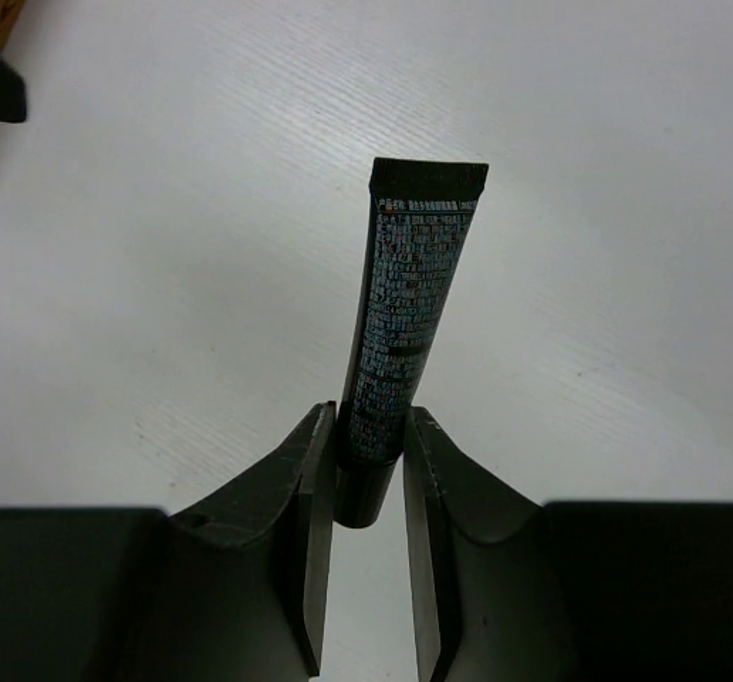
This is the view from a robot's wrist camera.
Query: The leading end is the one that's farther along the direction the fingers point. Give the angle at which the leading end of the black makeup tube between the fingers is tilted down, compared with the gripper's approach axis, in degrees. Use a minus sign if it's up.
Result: -69
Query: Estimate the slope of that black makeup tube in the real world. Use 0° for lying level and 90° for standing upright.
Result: 26 degrees.
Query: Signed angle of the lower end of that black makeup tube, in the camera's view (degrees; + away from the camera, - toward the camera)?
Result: 31
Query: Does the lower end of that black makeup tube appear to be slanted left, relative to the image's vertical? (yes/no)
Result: Yes.
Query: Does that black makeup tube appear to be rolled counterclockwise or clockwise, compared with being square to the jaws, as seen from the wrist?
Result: Clockwise.
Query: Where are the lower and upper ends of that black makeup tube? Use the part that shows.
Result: (349,526) and (437,153)
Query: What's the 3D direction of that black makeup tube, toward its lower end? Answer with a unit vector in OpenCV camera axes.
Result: [-0.18, 0.86, 0.47]
